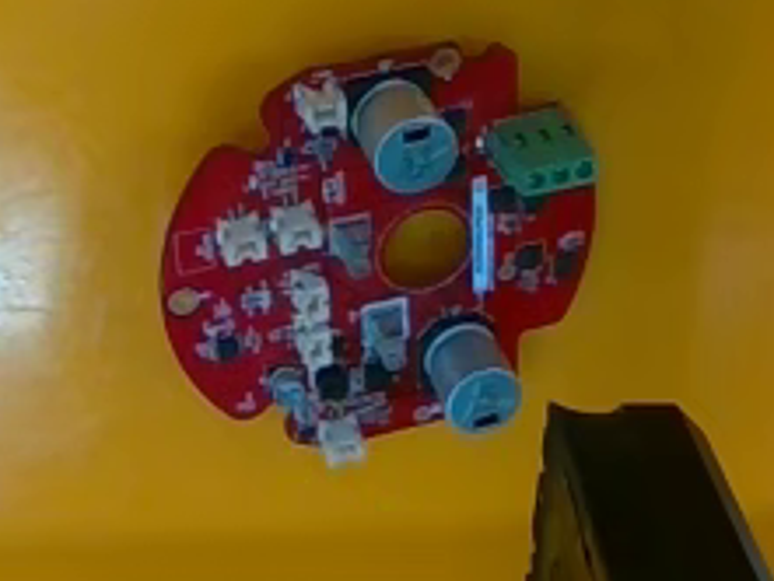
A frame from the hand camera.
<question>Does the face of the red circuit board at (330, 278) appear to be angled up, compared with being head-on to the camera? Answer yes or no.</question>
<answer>no</answer>
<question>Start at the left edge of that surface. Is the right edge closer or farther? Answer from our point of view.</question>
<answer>farther</answer>
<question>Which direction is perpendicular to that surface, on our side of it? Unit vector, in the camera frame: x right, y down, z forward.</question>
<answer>(0.36, 0.59, -0.73)</answer>
